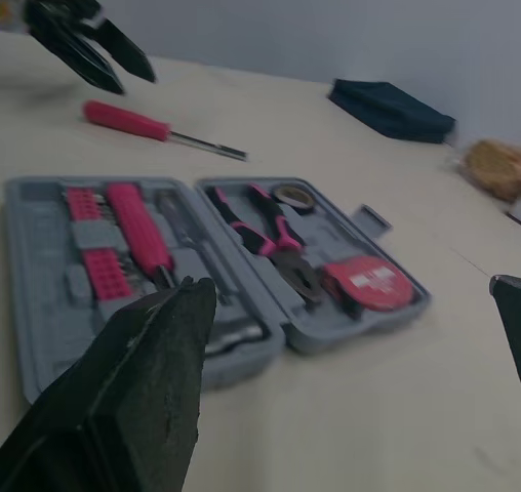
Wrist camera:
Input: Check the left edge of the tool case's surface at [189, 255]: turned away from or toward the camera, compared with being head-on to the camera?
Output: Toward the camera.
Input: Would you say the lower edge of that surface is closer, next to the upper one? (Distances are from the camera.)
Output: Yes.
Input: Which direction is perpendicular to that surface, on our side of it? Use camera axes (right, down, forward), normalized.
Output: x=0.18, y=-0.83, z=-0.52
